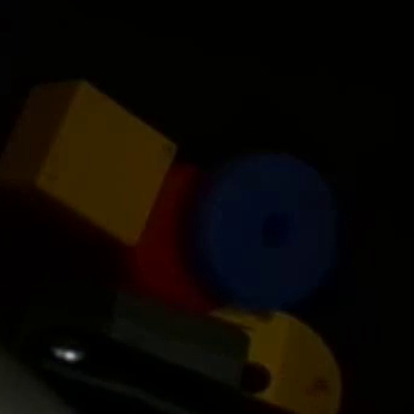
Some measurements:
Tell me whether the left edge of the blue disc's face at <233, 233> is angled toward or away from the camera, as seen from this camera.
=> Toward
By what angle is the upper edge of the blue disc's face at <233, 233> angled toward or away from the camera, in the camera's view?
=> 3 degrees toward
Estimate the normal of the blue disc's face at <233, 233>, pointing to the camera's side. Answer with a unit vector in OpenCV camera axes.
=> [0.67, 0.02, -0.74]
